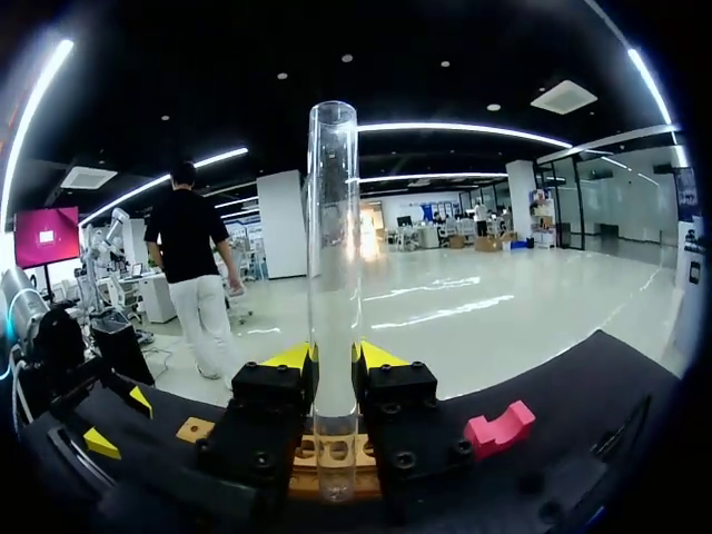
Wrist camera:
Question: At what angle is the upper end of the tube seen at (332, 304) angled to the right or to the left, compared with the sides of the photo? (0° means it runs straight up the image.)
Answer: 0 deg

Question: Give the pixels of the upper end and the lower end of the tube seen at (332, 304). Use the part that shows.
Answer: (333, 101) and (336, 502)

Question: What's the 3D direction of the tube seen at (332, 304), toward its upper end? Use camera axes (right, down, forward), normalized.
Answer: (-0.01, -1.00, 0.02)

